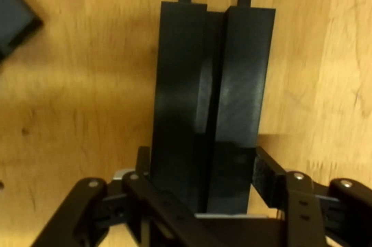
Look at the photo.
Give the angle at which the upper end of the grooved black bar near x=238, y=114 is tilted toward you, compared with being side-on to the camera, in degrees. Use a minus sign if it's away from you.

7

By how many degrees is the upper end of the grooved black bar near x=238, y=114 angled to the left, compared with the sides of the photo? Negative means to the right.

-6

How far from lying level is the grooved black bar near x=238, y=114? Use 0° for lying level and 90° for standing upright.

3 deg

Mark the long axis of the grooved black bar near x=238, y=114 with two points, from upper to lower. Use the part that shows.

x=250, y=5 and x=227, y=216

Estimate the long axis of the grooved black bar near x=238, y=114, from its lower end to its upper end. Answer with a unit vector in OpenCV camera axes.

[0.07, -0.98, -0.16]

